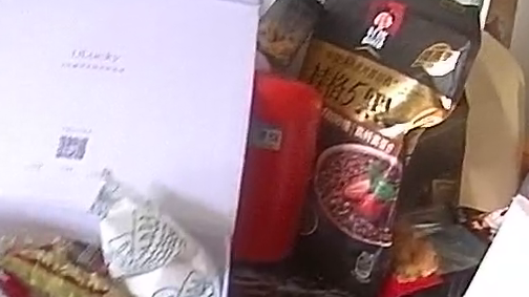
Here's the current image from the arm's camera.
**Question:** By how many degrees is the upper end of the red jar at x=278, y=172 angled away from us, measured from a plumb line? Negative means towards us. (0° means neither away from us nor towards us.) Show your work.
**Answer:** Ends: upper x=291, y=77; lower x=260, y=267
Axis, lower to upper (right, down, forward): [0.18, -0.96, -0.21]
Up: [0.20, -0.96, -0.20]
Result: -1

